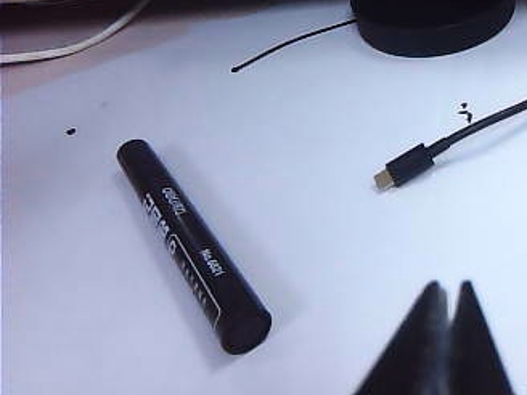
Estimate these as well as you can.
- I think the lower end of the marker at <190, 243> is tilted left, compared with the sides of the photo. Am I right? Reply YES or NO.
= NO
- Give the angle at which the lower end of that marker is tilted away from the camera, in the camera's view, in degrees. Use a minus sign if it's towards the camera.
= -52
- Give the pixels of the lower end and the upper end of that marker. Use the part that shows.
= <255, 345> and <126, 142>
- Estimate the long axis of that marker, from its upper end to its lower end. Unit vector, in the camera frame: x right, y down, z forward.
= [0.41, 0.49, -0.77]
